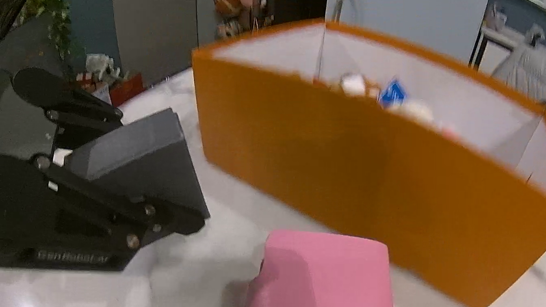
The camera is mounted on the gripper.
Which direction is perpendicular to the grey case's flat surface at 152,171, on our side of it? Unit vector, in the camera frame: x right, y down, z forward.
[0.43, 0.63, -0.65]
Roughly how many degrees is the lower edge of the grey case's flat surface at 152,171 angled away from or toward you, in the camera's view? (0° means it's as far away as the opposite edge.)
41 degrees away from me
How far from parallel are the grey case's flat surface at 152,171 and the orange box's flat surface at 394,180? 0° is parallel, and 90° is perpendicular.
65 degrees
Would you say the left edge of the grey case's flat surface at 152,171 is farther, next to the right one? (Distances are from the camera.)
No
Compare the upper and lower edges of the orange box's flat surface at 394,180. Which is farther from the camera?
The lower edge
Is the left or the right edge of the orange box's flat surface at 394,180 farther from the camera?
The left edge
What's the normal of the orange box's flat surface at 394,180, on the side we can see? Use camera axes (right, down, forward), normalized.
[-0.64, 0.45, -0.62]
